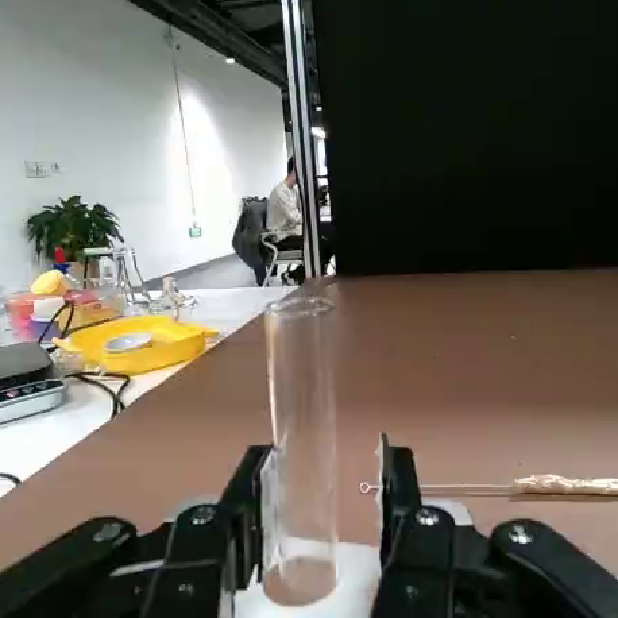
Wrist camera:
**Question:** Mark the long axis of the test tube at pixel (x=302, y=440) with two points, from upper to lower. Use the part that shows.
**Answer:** (x=302, y=297) and (x=303, y=604)

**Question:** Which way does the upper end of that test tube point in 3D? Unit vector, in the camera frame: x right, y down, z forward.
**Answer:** x=0.00, y=-0.98, z=-0.20

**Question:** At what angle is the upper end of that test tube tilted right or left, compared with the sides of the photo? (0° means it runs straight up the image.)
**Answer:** 0°

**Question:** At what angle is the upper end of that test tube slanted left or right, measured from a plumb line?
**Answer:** 6° right

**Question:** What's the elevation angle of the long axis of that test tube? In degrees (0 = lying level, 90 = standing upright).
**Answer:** 84°

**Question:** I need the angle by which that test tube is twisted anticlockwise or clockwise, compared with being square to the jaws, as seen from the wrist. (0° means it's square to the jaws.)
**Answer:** 2° clockwise

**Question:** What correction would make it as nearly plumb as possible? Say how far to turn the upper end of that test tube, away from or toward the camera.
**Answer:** turn it 1° toward the camera

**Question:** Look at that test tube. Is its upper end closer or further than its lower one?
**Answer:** closer

